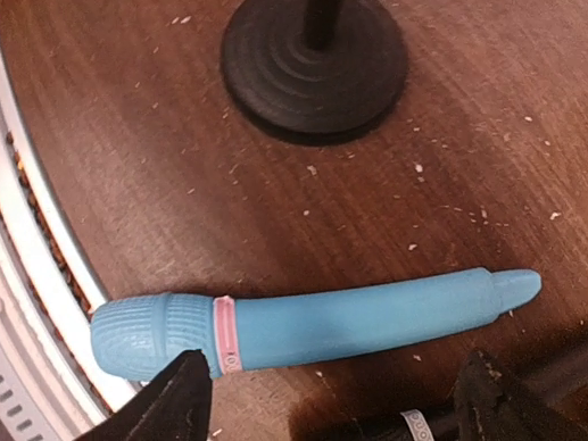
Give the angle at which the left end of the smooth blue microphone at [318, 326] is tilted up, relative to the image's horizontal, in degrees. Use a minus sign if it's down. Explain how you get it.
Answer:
Ends: left [92, 336]; right [541, 280]
Result: -7
